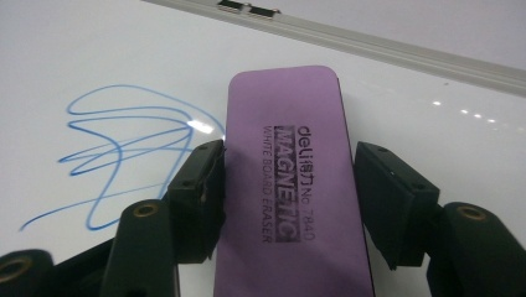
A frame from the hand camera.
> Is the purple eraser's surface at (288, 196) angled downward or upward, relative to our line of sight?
Up.
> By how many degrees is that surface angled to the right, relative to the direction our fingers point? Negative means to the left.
-7
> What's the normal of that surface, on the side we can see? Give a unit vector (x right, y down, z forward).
[-0.08, -0.42, -0.91]
